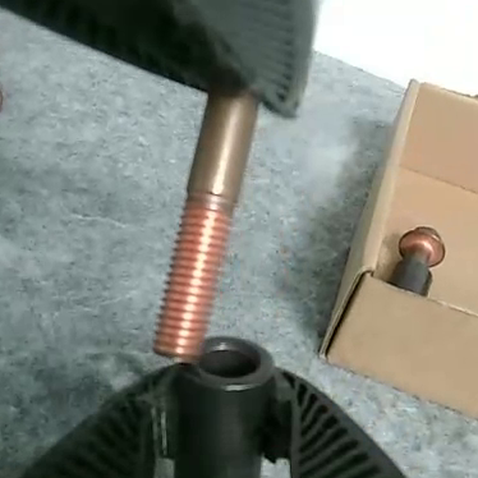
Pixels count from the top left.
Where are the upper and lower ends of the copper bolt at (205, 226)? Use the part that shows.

(236, 89) and (175, 359)

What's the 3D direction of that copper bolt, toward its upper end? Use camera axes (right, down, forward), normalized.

x=0.22, y=-0.97, z=0.09

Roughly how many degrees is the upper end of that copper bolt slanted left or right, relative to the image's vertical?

right by 13°

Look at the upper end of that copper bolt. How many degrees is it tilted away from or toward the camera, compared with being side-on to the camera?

away from the camera by 6°

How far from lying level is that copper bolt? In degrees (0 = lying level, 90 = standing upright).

43°

